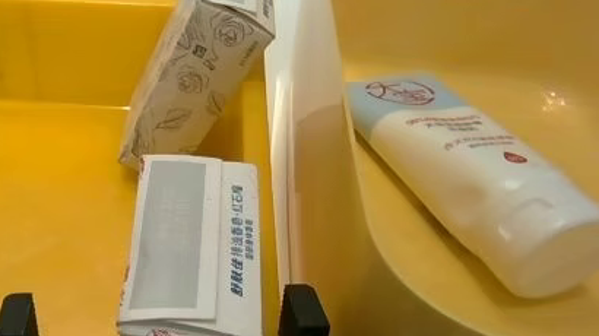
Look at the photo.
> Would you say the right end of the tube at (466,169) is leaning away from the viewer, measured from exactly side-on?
No.
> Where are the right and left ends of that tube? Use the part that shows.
(581,282) and (364,69)
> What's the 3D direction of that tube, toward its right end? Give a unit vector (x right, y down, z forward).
x=0.35, y=0.56, z=-0.75
